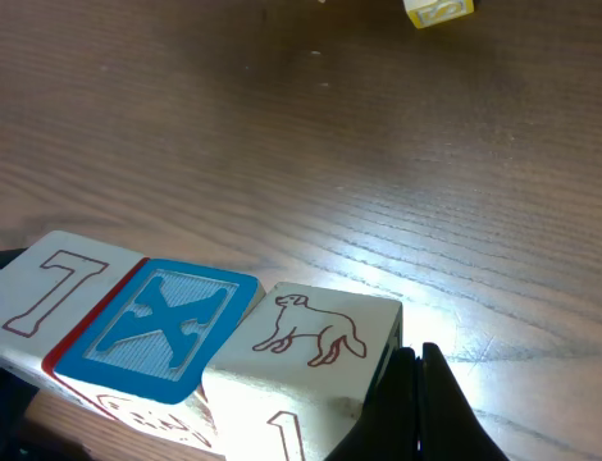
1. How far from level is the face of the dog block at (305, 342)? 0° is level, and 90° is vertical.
72°
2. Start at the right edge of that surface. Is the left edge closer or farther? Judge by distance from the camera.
farther
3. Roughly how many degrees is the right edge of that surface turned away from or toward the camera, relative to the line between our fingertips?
0°
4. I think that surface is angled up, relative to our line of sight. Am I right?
yes
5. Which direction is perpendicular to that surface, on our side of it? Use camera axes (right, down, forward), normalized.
x=-0.11, y=-0.87, z=-0.48
